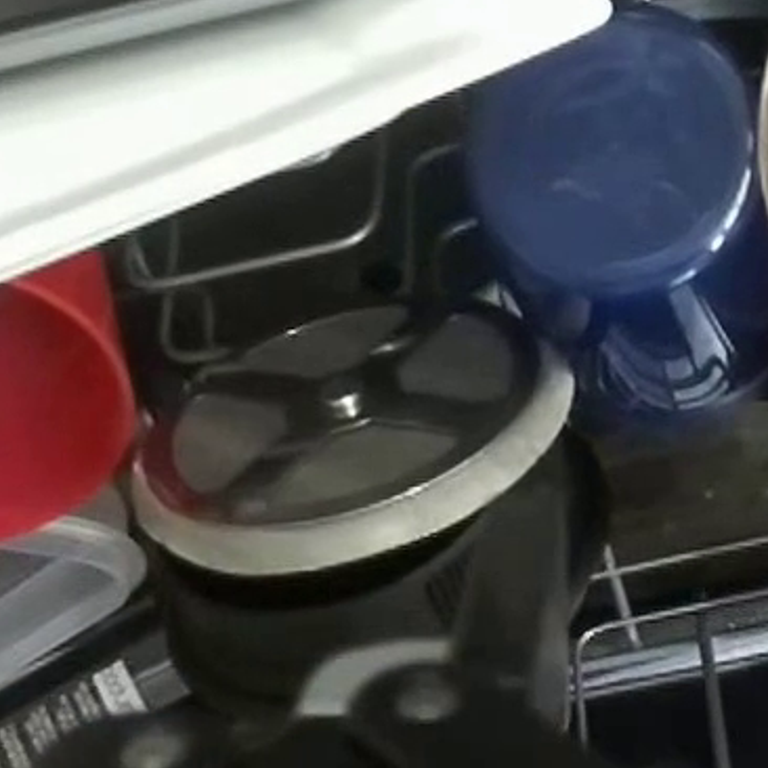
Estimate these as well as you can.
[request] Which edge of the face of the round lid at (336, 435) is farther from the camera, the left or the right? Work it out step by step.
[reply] Normal (right, down, forward): [-0.28, -0.77, -0.58]
Result: Left
